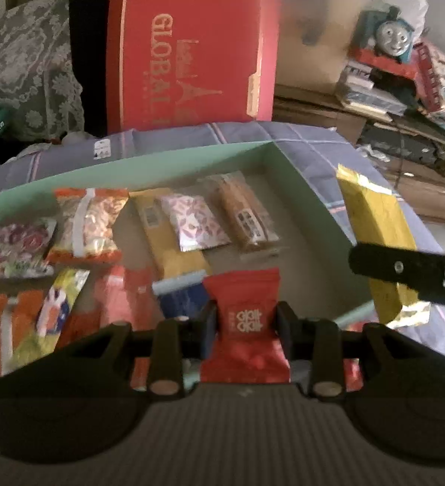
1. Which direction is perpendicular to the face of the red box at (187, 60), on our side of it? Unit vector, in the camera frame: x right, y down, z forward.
(0.16, 0.55, -0.82)
